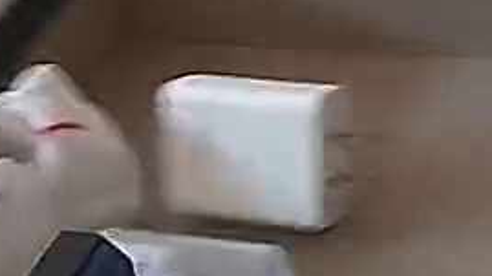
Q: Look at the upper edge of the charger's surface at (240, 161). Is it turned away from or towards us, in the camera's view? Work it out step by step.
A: Normal (right, down, forward): x=-0.43, y=0.27, z=-0.86
Result: Towards
